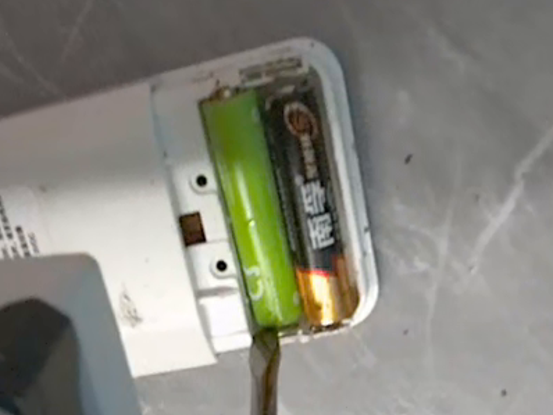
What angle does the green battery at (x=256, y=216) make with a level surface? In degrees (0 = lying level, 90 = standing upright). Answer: 4 deg.
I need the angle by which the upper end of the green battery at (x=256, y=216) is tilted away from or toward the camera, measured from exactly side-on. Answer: 7 deg toward the camera.
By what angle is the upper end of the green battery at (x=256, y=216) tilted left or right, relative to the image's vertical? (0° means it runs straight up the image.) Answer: 13 deg left.
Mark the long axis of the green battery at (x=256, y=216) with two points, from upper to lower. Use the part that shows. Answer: (x=226, y=93) and (x=283, y=332)
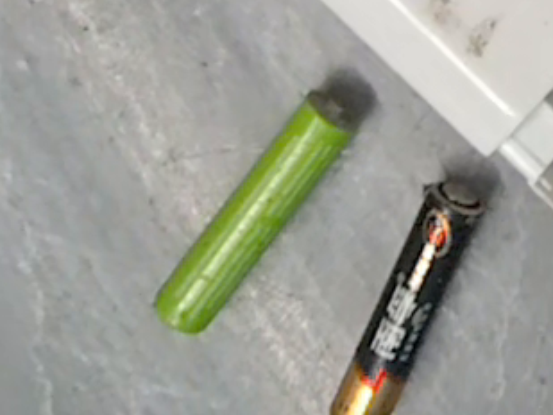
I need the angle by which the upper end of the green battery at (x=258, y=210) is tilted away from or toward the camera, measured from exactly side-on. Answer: 27 deg toward the camera.
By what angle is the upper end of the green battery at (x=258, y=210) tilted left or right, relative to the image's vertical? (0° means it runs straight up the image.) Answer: 38 deg right.
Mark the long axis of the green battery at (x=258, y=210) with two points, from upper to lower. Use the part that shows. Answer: (x=341, y=104) and (x=167, y=326)
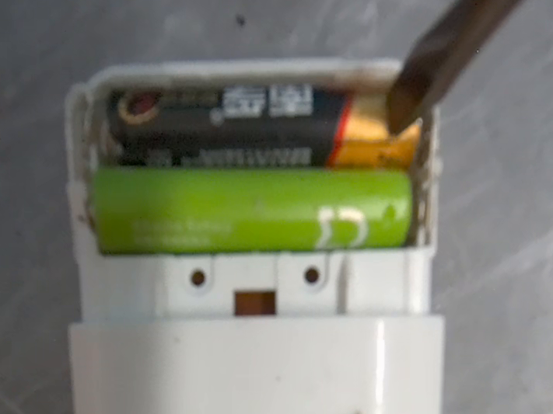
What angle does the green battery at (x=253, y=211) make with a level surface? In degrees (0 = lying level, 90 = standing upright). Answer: 8 deg.
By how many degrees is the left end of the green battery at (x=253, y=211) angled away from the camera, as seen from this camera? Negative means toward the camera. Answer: 0
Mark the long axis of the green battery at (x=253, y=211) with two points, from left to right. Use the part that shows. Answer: (x=91, y=211) and (x=413, y=211)
